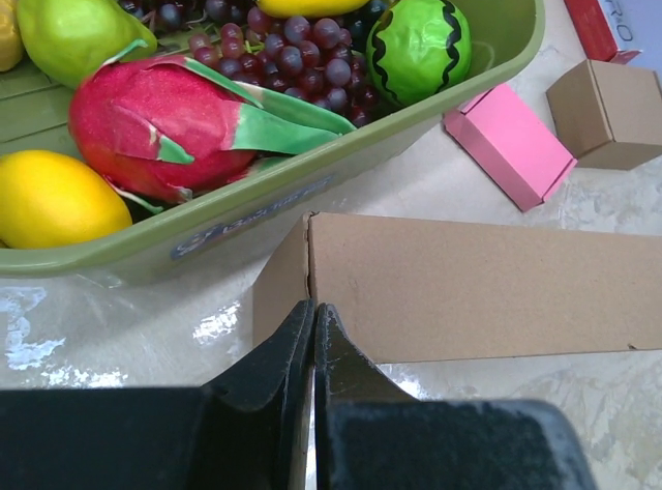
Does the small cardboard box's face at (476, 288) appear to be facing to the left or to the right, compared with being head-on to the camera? right
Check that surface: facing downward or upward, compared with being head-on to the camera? up
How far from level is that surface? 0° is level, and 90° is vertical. 4 deg
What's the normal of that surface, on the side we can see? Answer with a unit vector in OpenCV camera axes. [0.29, -0.33, -0.90]
